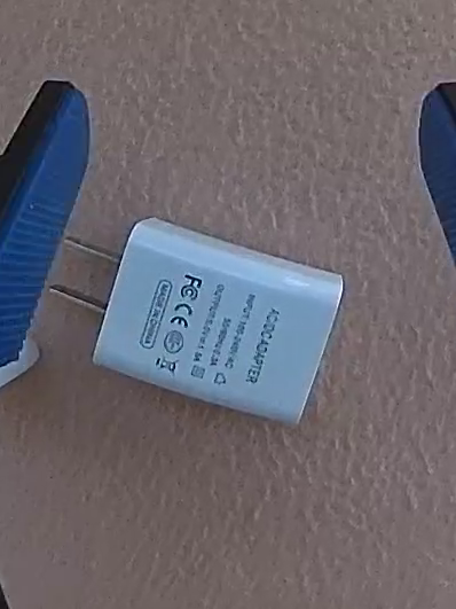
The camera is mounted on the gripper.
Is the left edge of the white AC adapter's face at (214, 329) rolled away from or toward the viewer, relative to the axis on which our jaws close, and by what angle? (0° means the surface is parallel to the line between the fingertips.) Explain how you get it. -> Normal (right, down, forward): x=-0.12, y=0.21, z=-0.97
Line between the fingertips: x=1.00, y=0.01, z=-0.03
Result: 5° away
